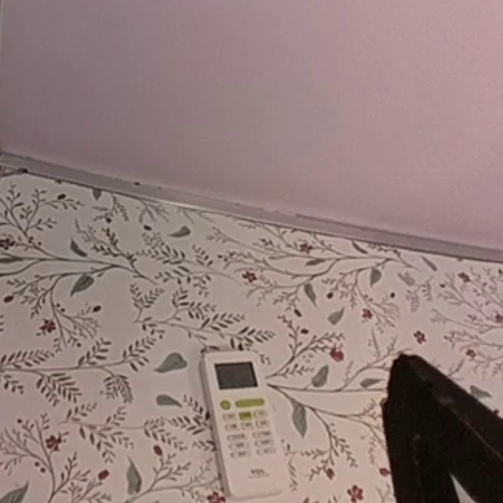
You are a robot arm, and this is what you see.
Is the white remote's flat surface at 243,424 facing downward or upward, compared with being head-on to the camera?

Up.

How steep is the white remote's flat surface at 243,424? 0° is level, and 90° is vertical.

0°.

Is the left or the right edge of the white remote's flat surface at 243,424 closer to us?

Left.

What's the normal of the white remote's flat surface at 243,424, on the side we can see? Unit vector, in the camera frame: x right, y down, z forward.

[0.31, -0.64, -0.71]

